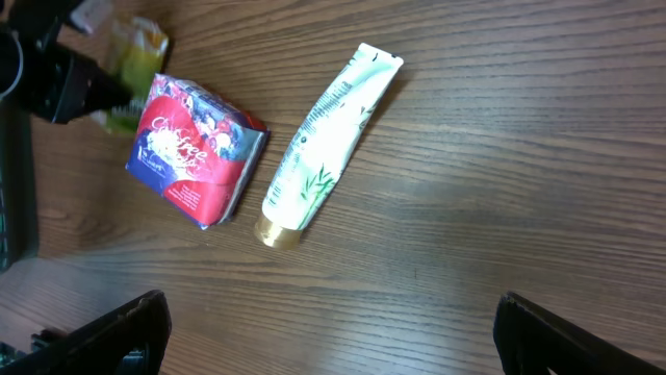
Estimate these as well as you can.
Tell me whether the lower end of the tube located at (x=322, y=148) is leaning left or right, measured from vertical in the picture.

Left.

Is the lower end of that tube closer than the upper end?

No.

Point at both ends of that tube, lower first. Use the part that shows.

(x=267, y=245) and (x=380, y=46)

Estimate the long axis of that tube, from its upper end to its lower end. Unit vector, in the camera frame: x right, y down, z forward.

[-0.50, 0.83, 0.25]

